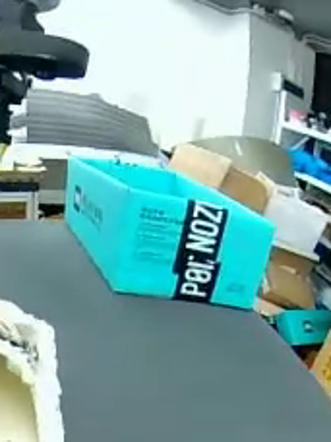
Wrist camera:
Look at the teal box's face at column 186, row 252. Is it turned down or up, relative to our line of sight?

Down

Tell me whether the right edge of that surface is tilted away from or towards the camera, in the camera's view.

Away

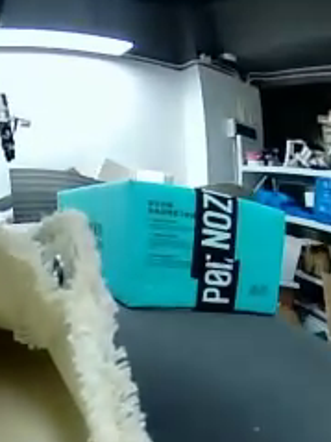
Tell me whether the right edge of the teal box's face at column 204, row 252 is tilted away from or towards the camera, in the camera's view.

Away

